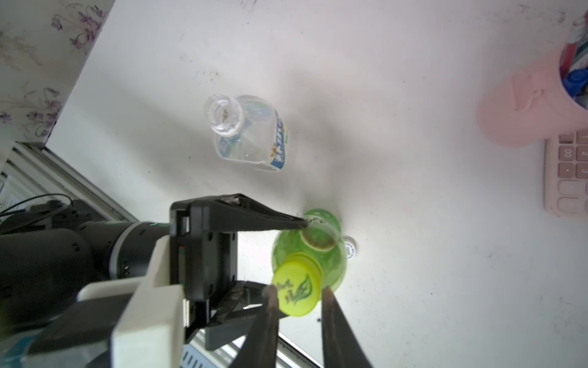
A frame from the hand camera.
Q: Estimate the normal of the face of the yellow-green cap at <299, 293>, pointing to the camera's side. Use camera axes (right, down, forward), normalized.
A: (-0.08, -0.06, -1.00)
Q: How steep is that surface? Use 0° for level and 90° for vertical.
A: 5 deg.
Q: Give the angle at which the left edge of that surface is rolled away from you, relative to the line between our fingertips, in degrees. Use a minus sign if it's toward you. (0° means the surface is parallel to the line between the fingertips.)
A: 4
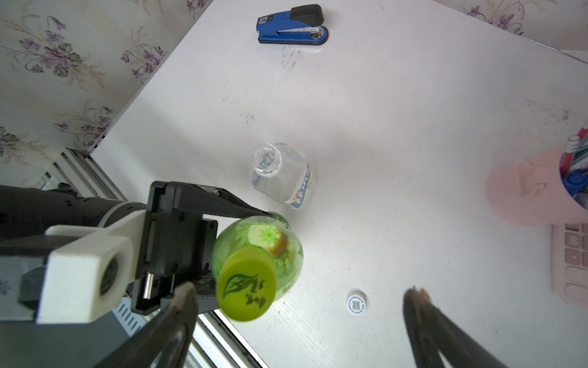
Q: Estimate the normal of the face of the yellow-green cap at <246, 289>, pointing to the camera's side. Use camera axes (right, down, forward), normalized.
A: (0.15, -0.01, -0.99)
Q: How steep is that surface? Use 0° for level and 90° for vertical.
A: 22 deg.
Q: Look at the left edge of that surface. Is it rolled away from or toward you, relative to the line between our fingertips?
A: Toward.
